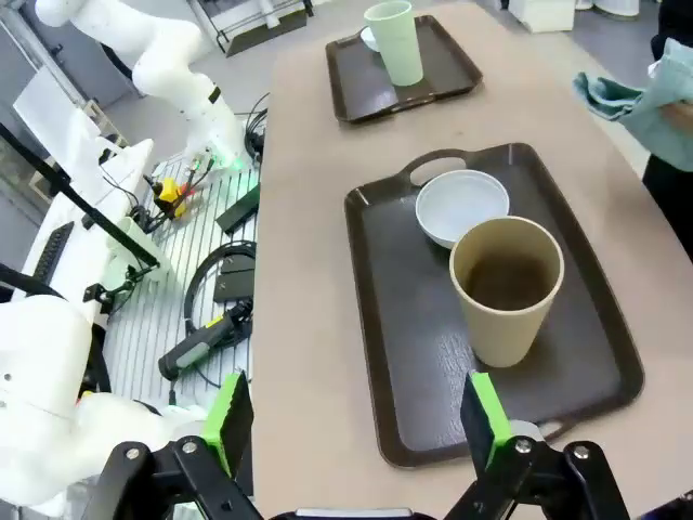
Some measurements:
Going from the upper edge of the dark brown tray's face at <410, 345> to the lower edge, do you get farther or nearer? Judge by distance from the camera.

Nearer.

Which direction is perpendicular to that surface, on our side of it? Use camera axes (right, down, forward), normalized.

[-0.31, -0.54, -0.78]

